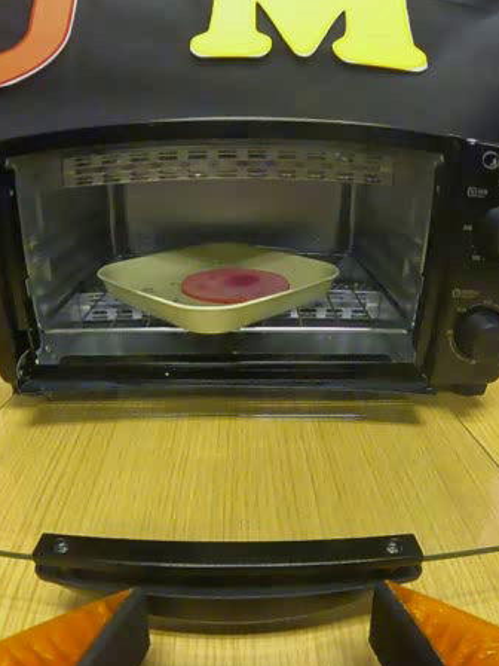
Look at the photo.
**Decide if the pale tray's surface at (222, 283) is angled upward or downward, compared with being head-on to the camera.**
Upward

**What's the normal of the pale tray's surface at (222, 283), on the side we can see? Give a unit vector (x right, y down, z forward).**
(0.03, -0.85, -0.53)

